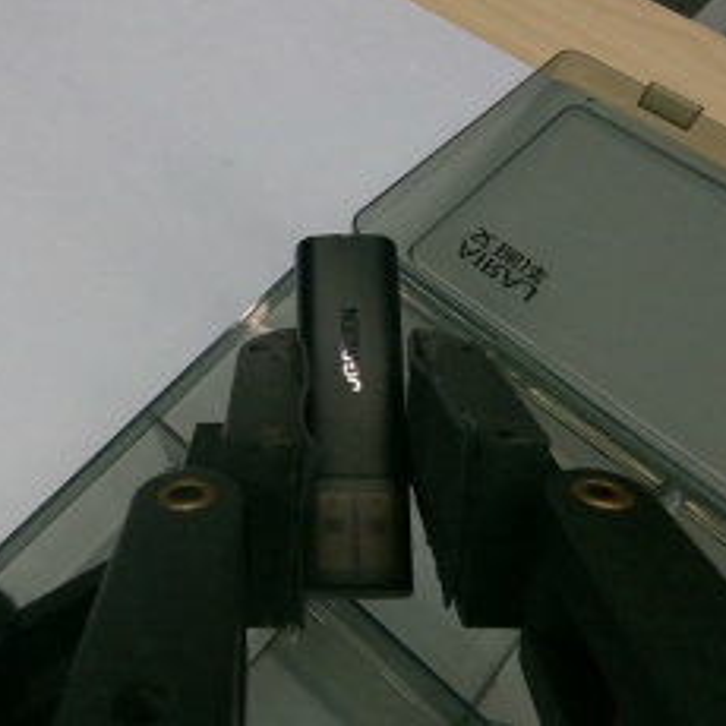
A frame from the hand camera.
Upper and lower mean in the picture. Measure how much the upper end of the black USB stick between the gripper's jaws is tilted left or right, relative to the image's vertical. 2° left.
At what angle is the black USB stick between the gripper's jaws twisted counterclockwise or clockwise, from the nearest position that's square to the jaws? 0°.
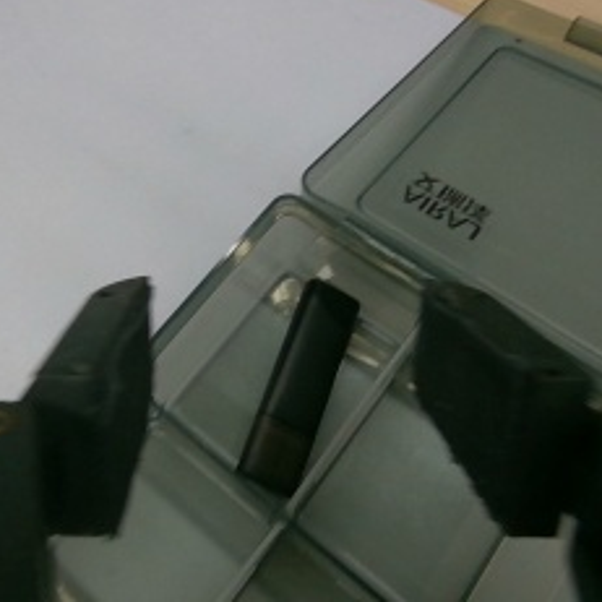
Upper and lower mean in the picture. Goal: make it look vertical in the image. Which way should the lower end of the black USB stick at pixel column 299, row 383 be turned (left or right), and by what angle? Turn it 19° right.
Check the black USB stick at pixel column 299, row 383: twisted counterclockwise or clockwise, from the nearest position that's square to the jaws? Clockwise.
